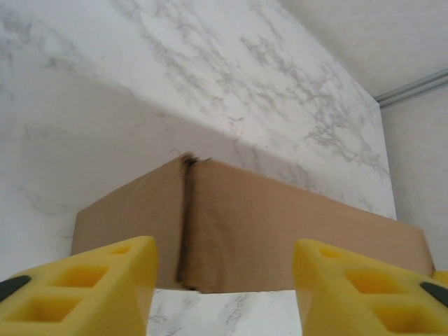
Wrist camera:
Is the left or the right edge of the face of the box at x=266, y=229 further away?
right
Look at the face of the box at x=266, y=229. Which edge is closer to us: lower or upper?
lower
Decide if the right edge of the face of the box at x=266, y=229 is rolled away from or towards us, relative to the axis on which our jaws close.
away
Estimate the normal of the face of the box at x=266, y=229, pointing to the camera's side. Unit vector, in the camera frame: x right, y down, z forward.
x=0.64, y=-0.27, z=-0.72
